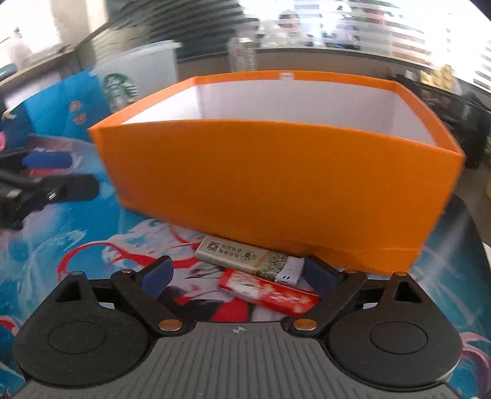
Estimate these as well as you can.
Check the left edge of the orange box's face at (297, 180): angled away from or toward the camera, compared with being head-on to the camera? Away.
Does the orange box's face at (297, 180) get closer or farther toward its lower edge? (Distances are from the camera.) Farther.
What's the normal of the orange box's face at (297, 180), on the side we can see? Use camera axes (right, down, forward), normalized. x=-0.40, y=0.59, z=-0.70
